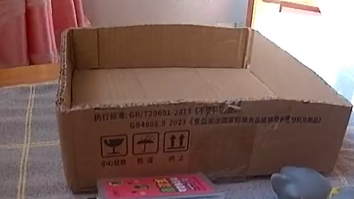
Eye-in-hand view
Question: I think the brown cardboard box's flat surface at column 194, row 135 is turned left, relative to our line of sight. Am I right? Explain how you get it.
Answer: Normal (right, down, forward): x=0.24, y=0.44, z=-0.87
Result: No.

